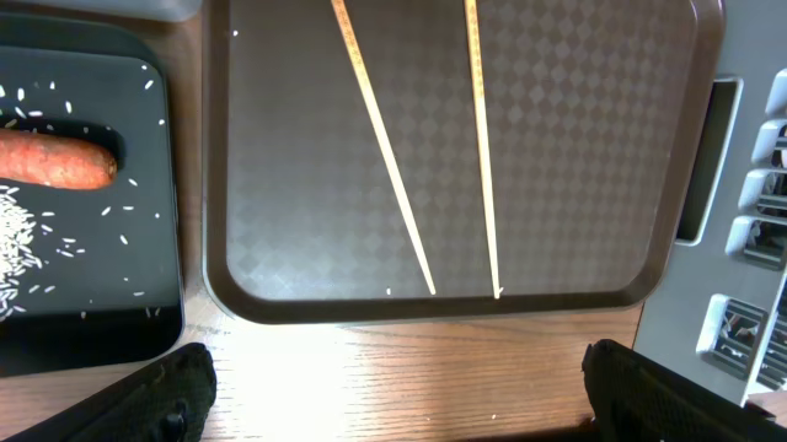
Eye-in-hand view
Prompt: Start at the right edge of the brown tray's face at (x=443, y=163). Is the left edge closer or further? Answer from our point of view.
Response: closer

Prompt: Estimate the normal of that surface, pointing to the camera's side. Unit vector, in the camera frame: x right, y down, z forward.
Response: (0.28, 0.22, -0.93)

